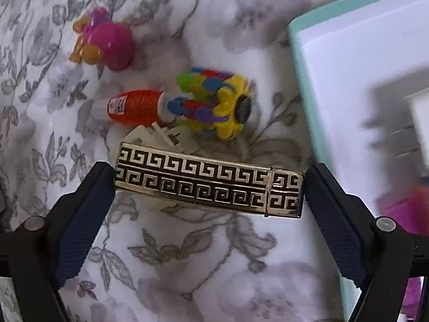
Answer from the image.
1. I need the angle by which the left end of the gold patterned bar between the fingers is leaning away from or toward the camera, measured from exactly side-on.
0°
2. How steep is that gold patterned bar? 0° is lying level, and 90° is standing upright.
25°
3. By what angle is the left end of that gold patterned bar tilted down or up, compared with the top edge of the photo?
10° up
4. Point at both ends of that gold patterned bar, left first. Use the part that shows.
(116, 162) and (303, 197)
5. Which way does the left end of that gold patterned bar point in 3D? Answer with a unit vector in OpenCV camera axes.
[-0.98, -0.18, 0.00]
